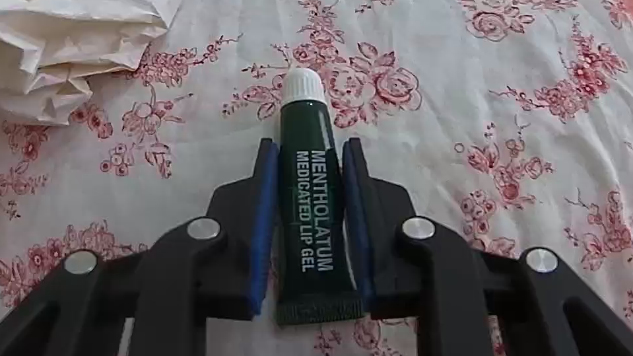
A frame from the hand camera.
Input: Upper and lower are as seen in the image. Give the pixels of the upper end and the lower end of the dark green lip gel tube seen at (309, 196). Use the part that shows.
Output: (301, 68) and (318, 323)
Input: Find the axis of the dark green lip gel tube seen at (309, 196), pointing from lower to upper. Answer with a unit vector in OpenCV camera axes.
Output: x=-0.07, y=-0.88, z=0.46
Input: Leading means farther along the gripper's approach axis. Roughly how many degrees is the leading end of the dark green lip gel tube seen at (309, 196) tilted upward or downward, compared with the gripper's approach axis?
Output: 30° upward
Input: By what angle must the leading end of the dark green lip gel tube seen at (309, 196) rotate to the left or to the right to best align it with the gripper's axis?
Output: Turn it 4° to the right
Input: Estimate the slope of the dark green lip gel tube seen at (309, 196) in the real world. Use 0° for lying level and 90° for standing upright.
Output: 5°
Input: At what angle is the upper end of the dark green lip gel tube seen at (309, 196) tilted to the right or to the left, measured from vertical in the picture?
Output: 4° to the left
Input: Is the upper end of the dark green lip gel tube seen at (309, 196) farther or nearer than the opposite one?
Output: Farther
